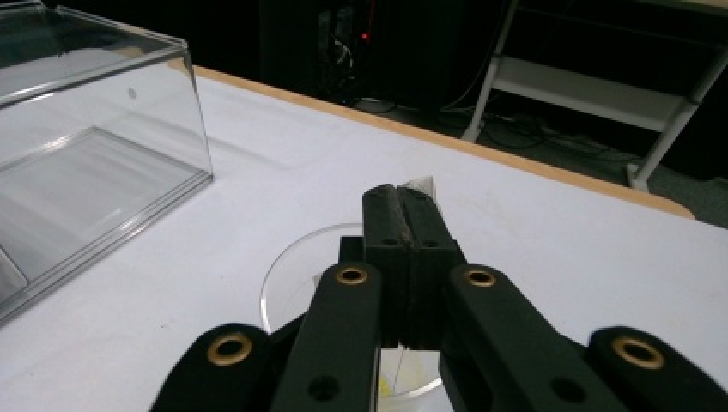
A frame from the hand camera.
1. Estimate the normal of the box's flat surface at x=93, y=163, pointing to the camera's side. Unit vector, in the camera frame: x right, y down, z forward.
(0.89, 0.38, -0.27)
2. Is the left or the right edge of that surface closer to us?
left
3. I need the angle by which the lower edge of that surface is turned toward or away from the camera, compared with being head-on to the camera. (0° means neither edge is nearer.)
away by 23 degrees
